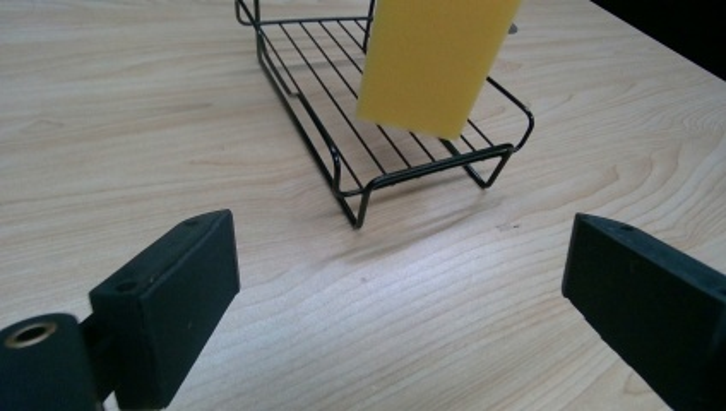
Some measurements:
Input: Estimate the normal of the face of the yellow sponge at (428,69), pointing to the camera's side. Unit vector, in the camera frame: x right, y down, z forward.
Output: [-0.15, 0.72, -0.68]
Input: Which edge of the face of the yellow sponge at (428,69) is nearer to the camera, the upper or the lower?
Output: upper
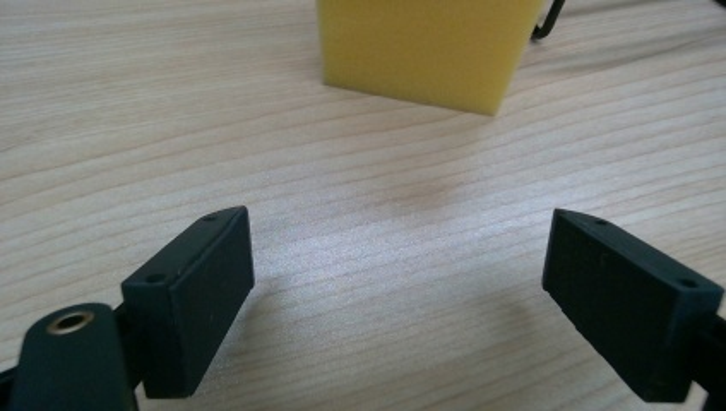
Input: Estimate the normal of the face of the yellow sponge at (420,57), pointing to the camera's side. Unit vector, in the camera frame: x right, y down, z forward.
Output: [-0.23, 0.83, -0.50]
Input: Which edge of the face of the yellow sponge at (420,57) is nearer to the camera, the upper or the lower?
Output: upper
